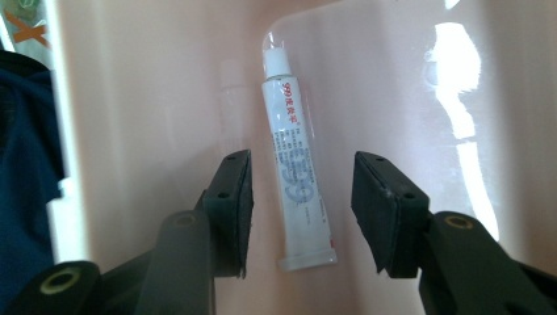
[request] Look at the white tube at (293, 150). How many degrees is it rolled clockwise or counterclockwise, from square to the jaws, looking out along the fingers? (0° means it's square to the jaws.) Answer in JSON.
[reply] {"direction": "CCW", "degrees": 11}
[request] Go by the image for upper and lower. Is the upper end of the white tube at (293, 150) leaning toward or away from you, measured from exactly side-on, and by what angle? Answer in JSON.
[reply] {"direction": "toward", "degrees": 3}
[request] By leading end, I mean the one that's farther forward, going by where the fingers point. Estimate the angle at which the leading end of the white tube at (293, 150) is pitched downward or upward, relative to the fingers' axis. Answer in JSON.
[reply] {"direction": "up", "degrees": 75}
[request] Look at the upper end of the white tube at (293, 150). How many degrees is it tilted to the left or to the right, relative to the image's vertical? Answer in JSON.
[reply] {"direction": "left", "degrees": 10}
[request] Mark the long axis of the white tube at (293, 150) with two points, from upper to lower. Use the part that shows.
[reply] (272, 31) and (313, 267)
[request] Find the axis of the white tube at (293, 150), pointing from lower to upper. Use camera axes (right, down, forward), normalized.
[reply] [-0.17, -0.98, -0.06]
